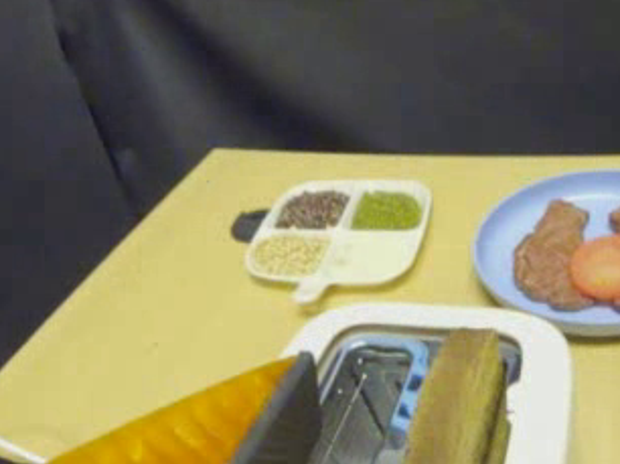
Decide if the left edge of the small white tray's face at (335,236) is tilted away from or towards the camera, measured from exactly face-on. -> away
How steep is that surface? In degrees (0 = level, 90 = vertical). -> 3°
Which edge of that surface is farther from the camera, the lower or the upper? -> upper
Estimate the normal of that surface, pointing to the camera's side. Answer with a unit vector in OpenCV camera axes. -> x=-0.23, y=-0.77, z=-0.60
